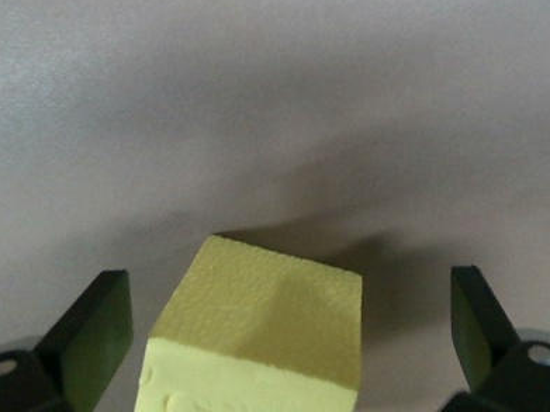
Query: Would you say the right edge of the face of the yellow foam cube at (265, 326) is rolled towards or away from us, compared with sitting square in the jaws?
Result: away
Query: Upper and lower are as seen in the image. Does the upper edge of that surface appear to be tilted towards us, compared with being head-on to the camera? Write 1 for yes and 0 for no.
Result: 0
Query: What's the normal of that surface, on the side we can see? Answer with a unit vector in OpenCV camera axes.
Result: [0.18, -0.84, -0.51]
